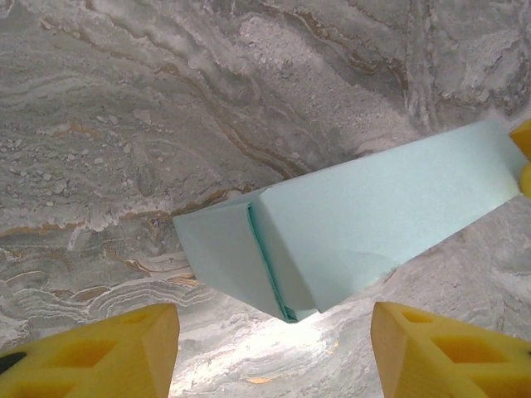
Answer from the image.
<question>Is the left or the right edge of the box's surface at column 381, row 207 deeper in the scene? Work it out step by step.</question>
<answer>Normal (right, down, forward): [0.39, -0.35, -0.85]
Result: Right</answer>
